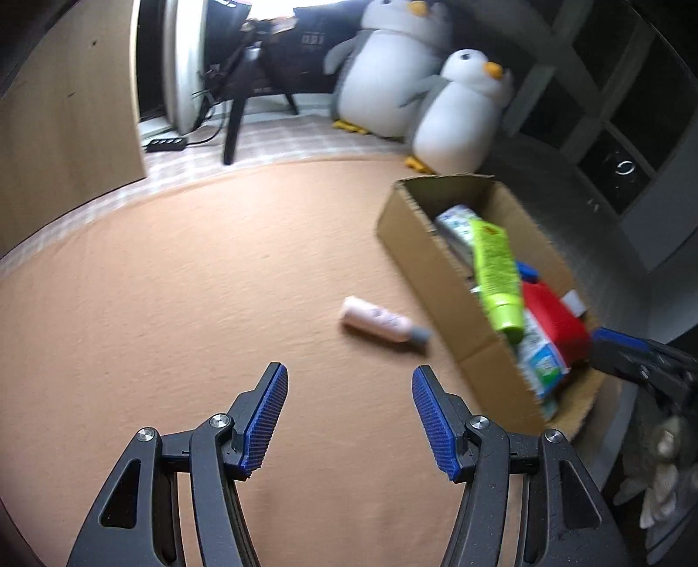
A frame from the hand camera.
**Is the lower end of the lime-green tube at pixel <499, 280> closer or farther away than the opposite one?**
closer

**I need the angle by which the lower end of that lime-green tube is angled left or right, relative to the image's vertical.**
right by 11 degrees

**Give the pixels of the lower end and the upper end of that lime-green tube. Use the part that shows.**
<508, 345> and <483, 216>

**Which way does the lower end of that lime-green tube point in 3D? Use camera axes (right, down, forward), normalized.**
x=-0.28, y=0.65, z=-0.71

